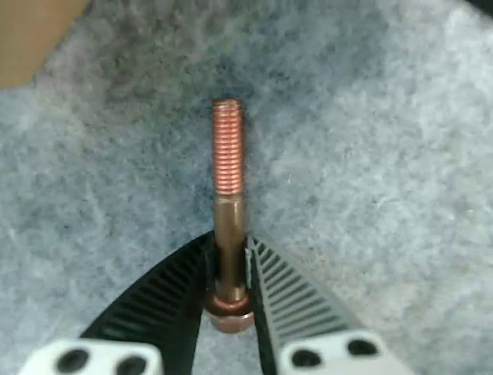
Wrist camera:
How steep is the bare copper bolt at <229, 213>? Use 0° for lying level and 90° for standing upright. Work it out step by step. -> Ends: lower <230, 332>; upper <229, 99>
Axis, upper to lower (right, down, forward): [0.00, 0.97, 0.23]
Up: [-0.03, 0.34, -0.94]
Result: 7°.
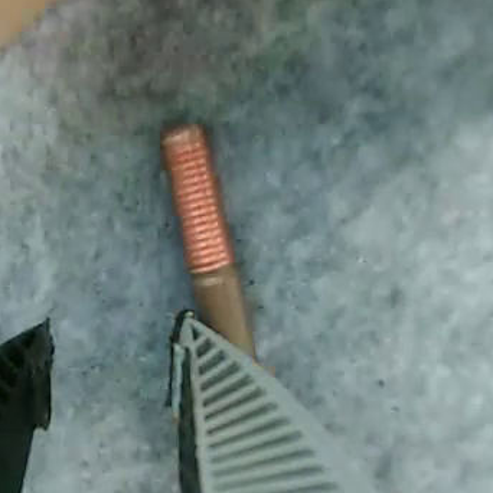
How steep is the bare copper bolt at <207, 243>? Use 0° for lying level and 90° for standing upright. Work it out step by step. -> Ends: lower <236, 362>; upper <180, 126>
Axis, upper to lower (right, down, forward): [0.21, 0.96, 0.21]
Up: [0.15, 0.17, -0.97]
Result: 0°.
